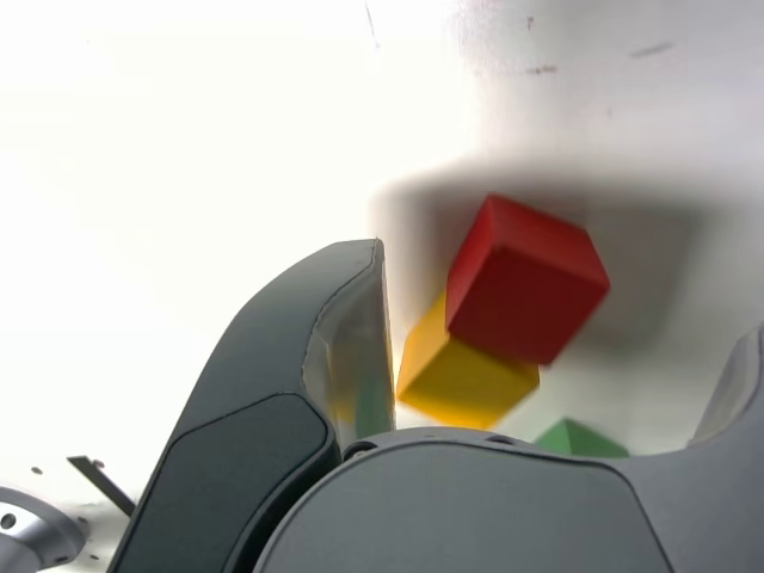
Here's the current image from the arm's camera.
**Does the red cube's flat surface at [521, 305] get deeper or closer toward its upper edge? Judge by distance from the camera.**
closer

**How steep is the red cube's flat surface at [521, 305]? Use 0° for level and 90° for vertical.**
2°

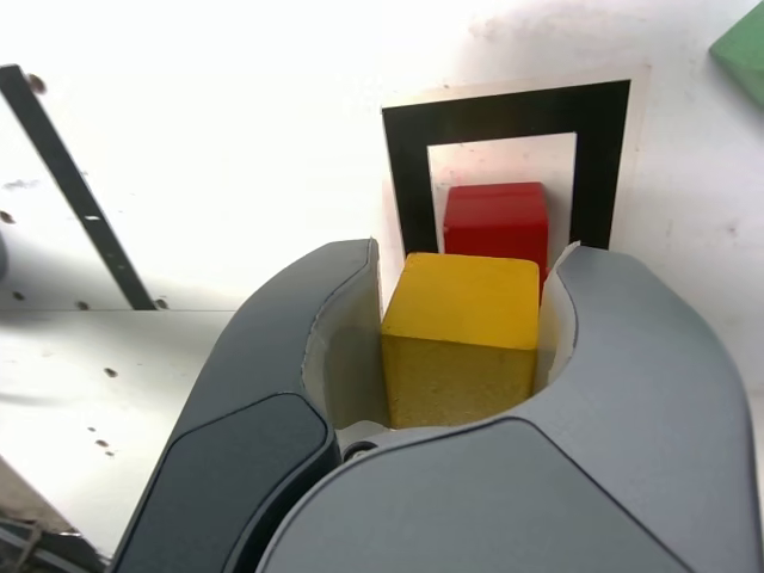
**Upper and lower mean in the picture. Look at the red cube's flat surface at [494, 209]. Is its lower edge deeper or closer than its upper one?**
closer

